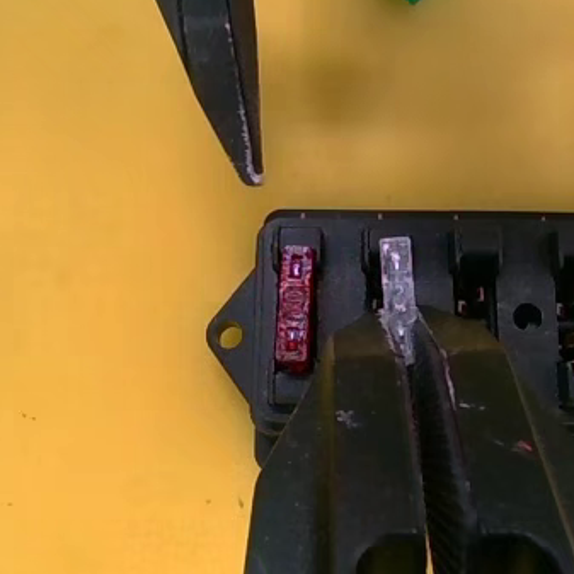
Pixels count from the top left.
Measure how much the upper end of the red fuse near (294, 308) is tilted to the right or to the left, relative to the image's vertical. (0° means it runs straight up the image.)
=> 3 deg right
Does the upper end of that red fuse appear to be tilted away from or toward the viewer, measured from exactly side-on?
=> away
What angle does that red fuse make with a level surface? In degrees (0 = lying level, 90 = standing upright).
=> 1 deg
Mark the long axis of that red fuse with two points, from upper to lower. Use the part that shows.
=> (298, 245) and (291, 372)
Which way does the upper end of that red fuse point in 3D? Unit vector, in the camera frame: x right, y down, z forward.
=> [0.06, -0.96, 0.26]
